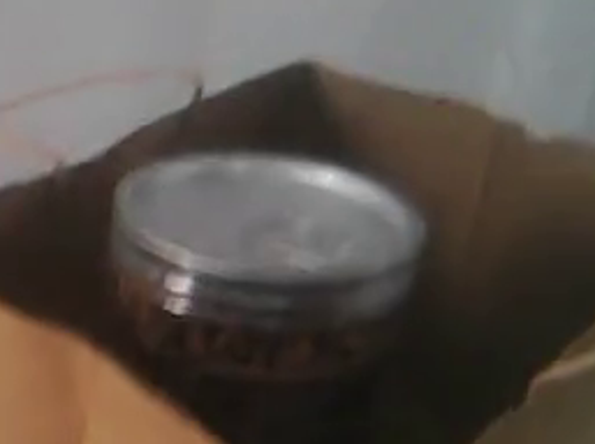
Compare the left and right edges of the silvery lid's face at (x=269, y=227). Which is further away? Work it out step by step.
Normal (right, down, forward): (0.18, -0.90, -0.40)
Result: Right.
